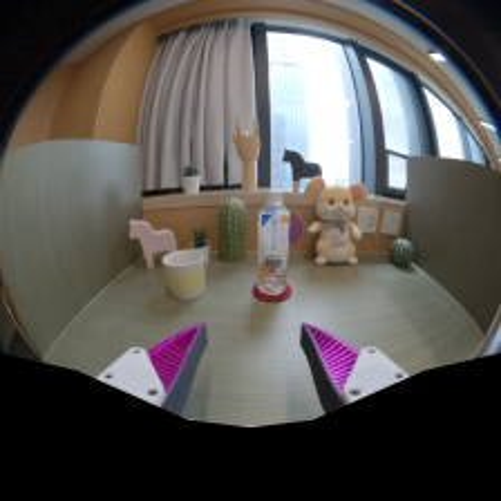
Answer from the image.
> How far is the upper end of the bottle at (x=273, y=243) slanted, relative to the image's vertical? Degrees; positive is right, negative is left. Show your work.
Ends: upper (x=274, y=193); lower (x=270, y=294)
Result: 2
